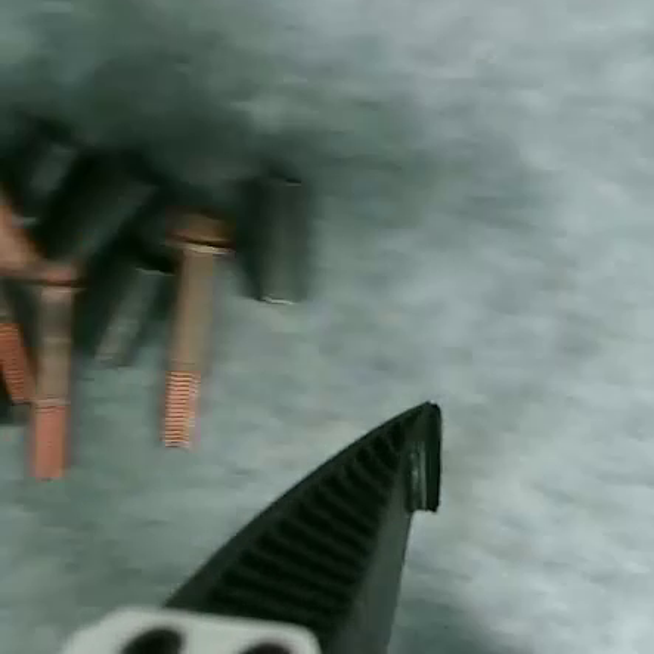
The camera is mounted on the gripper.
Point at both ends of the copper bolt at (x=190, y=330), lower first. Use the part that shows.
(x=175, y=446) and (x=205, y=216)
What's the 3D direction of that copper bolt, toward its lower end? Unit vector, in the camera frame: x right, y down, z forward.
(-0.16, 0.92, 0.35)
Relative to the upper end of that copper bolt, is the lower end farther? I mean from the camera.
yes
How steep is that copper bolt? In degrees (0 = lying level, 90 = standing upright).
6°
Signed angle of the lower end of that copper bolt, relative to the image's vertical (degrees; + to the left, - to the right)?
7
